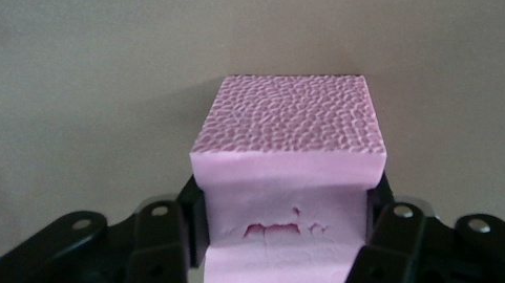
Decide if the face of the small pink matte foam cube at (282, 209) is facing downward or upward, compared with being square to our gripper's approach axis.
down

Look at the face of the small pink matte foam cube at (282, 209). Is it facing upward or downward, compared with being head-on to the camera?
down

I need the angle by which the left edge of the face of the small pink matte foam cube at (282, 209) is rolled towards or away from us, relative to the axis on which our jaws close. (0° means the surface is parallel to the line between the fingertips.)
2° towards

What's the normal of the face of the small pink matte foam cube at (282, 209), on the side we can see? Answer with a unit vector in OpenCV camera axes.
(-0.10, 0.52, -0.85)

